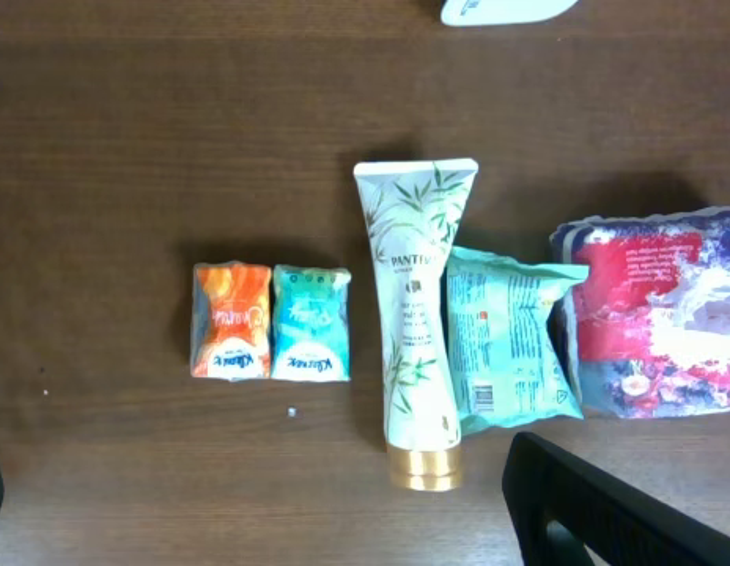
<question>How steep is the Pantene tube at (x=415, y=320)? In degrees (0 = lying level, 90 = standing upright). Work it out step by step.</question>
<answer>Ends: lower (x=423, y=490); upper (x=406, y=159)
Axis, upper to lower (right, down, forward): (0.05, 1.00, 0.00)
Up: (0.24, 0.04, -0.97)
Result: 3 deg</answer>
